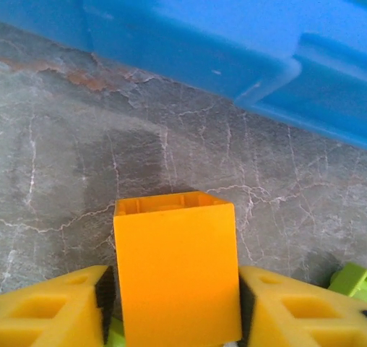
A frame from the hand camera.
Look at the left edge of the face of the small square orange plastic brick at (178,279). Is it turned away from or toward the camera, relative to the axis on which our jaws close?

Toward the camera.

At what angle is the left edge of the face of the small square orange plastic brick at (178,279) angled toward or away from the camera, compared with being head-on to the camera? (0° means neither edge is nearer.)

10 degrees toward the camera.

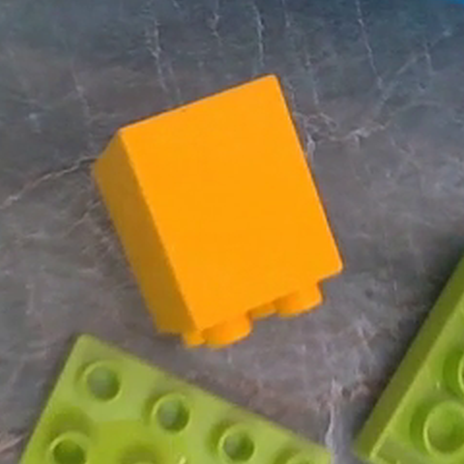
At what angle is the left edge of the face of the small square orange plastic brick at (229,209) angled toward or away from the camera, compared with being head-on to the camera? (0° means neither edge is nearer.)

17 degrees toward the camera.

